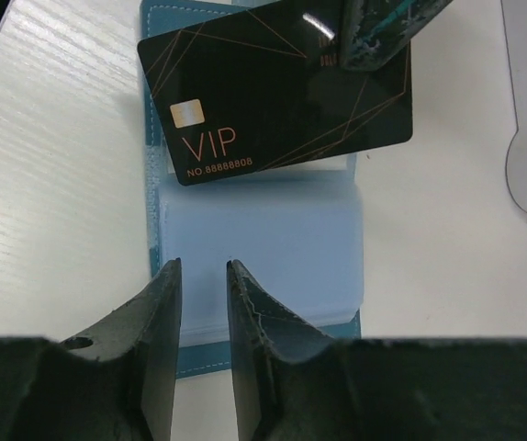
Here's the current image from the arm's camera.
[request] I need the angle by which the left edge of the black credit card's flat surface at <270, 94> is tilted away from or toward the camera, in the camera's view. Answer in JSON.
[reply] {"direction": "toward", "degrees": 9}
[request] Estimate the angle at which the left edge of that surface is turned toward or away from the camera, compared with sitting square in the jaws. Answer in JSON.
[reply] {"direction": "toward", "degrees": 1}
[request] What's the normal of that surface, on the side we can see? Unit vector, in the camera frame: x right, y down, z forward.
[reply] x=0.15, y=0.39, z=-0.91
